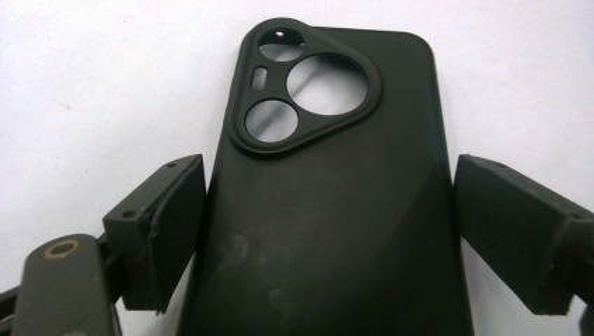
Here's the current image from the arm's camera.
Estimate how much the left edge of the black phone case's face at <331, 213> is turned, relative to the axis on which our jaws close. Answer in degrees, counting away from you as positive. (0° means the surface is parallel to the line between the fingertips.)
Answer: 0
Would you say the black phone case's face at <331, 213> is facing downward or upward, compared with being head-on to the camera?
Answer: upward
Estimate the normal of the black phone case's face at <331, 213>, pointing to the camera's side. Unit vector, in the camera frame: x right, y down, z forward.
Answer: (-0.01, -0.42, -0.91)
